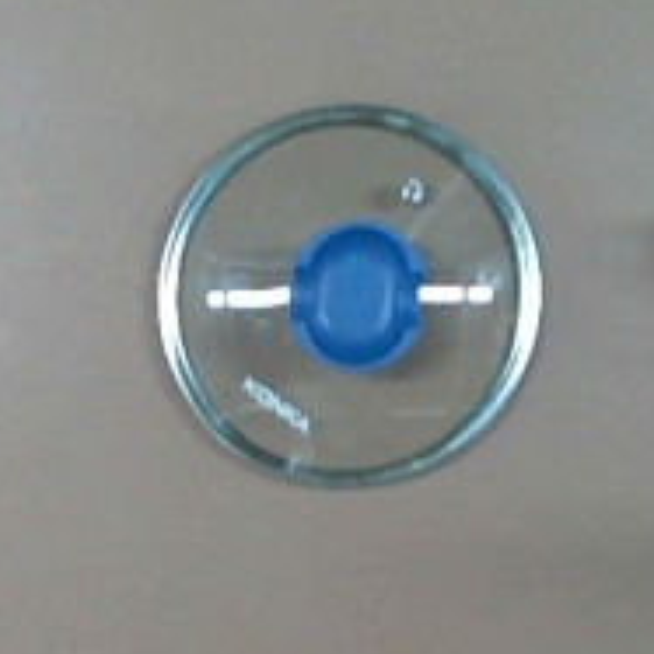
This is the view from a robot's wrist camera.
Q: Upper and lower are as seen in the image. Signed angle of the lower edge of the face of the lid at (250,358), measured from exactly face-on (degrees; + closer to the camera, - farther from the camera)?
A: 0
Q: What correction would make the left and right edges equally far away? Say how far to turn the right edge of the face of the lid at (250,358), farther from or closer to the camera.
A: turn it 2 deg closer to the camera
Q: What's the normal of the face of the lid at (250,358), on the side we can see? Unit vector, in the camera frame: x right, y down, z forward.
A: (0.08, -0.02, -1.00)
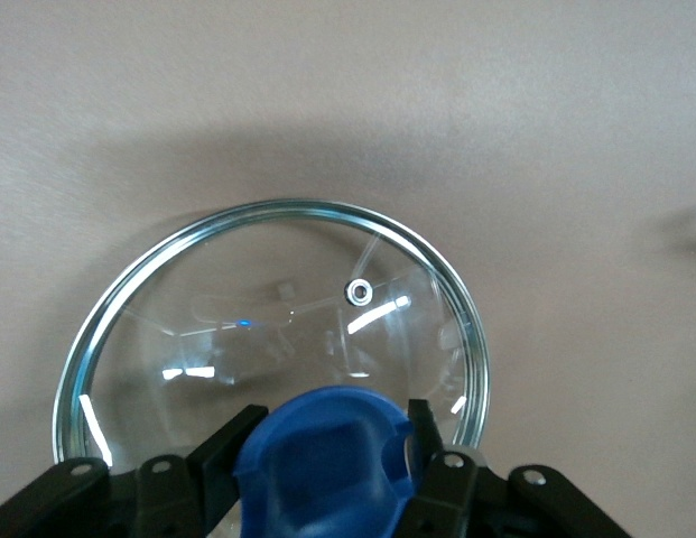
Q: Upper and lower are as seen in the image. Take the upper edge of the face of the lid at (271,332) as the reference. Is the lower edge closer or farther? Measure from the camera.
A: farther
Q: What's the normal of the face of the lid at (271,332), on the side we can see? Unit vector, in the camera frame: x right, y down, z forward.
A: (0.26, 0.16, -0.95)
